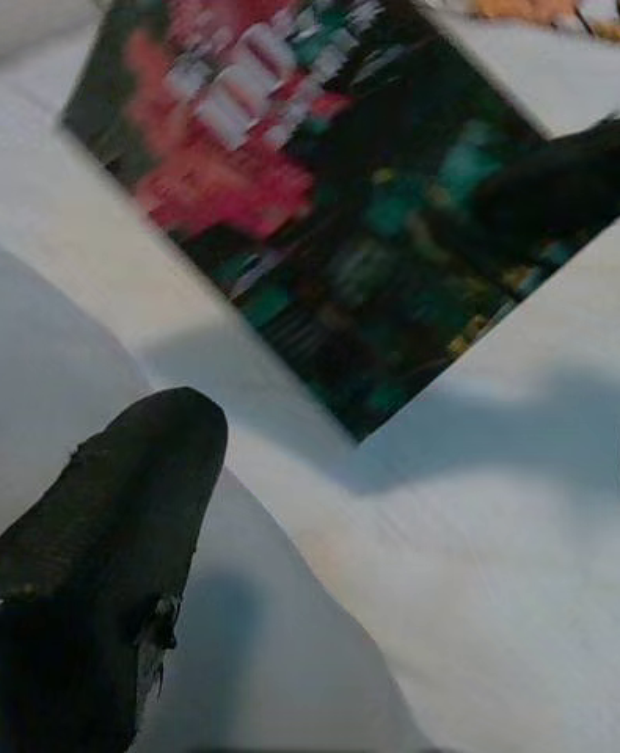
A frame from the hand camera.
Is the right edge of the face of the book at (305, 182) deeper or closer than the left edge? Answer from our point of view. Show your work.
Normal (right, down, forward): (-0.41, 0.33, -0.85)
Result: closer
